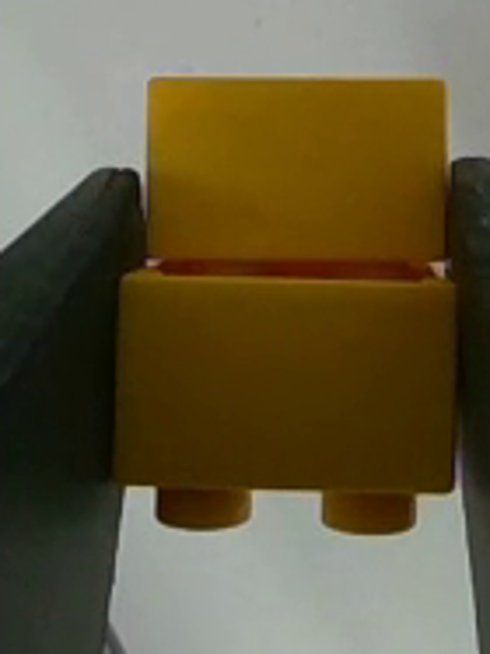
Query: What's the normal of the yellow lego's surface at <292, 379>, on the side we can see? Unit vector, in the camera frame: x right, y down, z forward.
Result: (-0.03, 0.06, -1.00)
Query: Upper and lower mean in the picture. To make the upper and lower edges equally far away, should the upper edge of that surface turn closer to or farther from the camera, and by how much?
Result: turn it farther from the camera by 5 degrees
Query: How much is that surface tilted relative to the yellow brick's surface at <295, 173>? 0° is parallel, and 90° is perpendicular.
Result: 12 degrees
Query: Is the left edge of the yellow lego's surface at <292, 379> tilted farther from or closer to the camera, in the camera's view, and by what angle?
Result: 0 degrees
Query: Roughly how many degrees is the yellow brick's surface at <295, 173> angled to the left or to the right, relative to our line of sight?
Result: left by 3 degrees
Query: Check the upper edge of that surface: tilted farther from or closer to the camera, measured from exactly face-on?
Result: farther
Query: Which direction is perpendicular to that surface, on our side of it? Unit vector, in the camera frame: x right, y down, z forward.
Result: (-0.08, -0.14, -0.99)
